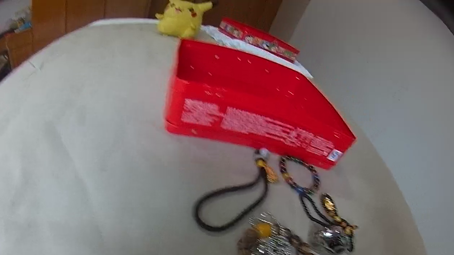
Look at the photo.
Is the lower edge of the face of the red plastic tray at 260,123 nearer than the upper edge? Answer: no
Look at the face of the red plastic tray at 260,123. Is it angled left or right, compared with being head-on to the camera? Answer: right
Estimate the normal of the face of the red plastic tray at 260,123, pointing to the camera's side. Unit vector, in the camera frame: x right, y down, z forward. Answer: [0.13, 0.56, -0.82]
